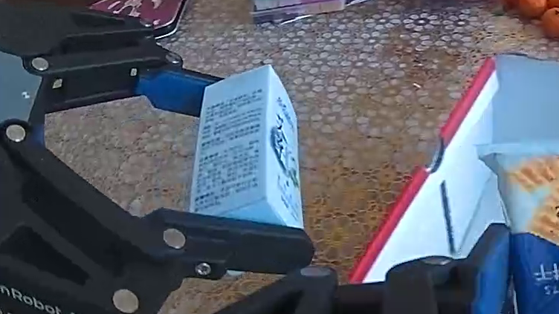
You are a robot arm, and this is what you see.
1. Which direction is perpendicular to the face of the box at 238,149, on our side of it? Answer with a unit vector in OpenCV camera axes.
[-0.36, -0.67, -0.65]
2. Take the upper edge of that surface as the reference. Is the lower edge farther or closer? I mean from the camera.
closer
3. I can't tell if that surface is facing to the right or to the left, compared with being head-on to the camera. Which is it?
left
